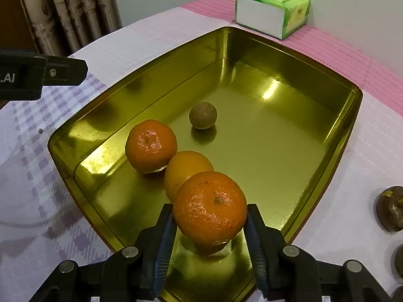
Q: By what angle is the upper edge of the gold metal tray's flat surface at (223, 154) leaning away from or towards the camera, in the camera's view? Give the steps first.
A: Normal (right, down, forward): (-0.04, -0.56, -0.83)
Result: 33 degrees away.
